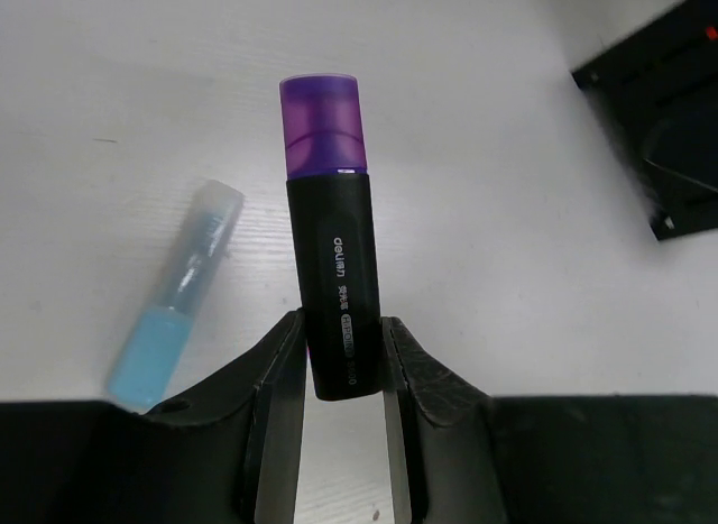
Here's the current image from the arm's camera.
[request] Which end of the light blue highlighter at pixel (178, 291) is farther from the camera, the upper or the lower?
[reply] the upper end
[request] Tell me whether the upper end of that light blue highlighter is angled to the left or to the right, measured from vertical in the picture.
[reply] to the right
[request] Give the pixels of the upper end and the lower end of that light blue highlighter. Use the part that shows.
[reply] (225, 185) and (128, 406)
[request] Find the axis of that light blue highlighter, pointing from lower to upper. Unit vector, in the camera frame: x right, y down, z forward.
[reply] [0.20, -0.85, 0.48]
